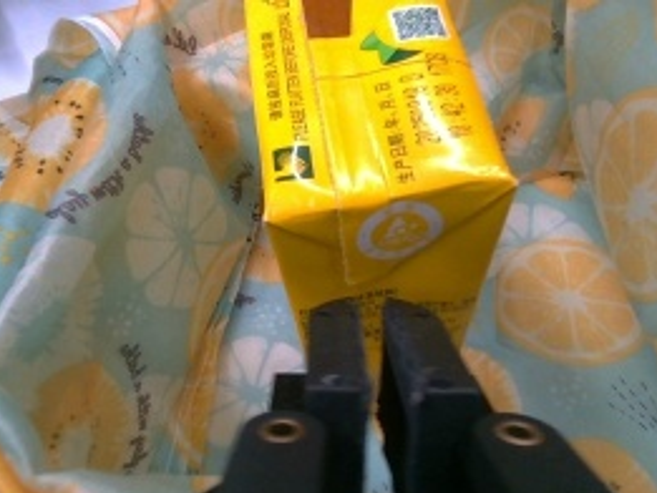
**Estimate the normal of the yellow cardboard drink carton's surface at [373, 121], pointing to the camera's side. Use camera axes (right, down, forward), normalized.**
[-0.08, -0.52, -0.85]

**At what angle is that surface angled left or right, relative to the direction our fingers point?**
9 degrees left

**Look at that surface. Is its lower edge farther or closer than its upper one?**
Closer

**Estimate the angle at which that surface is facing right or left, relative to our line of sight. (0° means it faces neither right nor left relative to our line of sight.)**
2 degrees left

